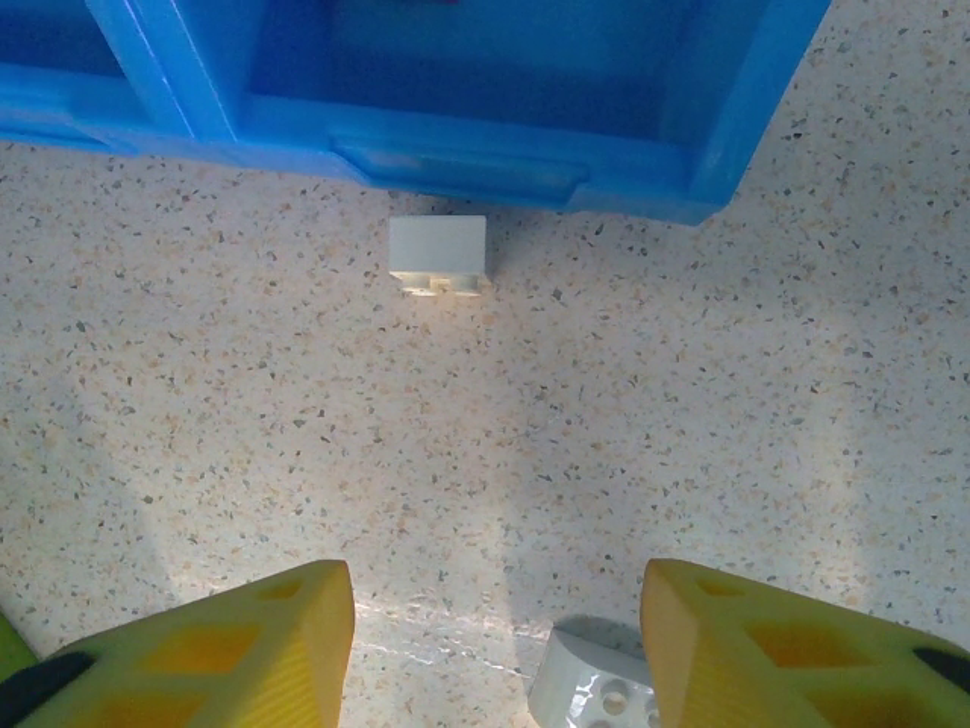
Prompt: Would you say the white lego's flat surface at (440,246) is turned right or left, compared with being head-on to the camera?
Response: left

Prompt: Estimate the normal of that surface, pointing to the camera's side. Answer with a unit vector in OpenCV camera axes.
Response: x=-0.09, y=0.05, z=-0.99

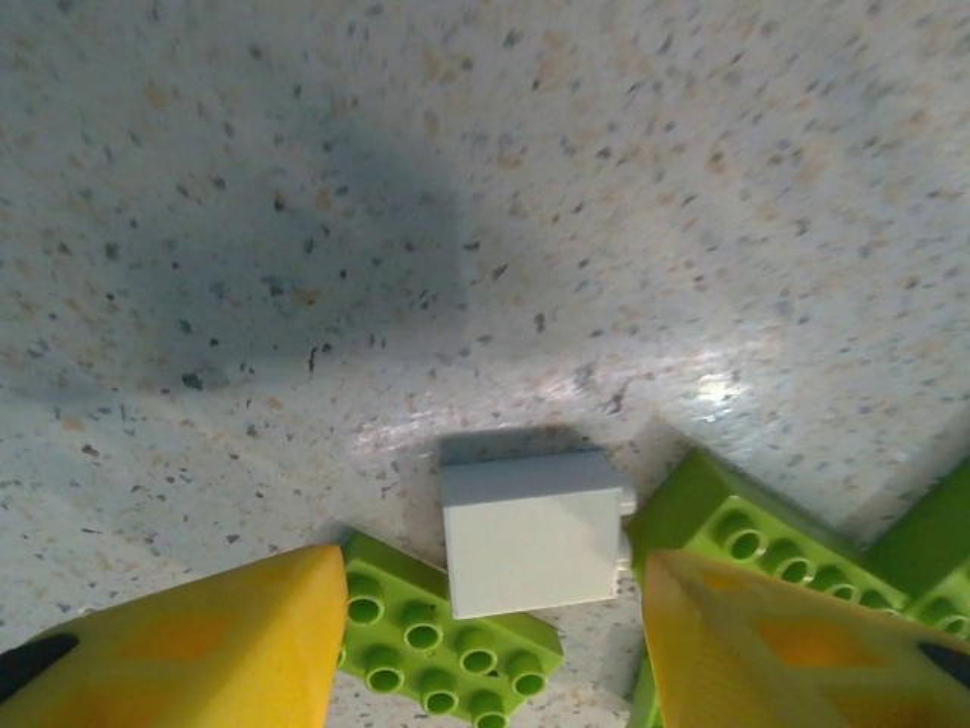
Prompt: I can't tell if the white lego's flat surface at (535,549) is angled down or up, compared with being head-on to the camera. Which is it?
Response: down

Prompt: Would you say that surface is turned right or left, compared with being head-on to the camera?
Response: right

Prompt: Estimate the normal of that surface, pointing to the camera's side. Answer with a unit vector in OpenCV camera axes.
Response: x=0.13, y=0.38, z=-0.92

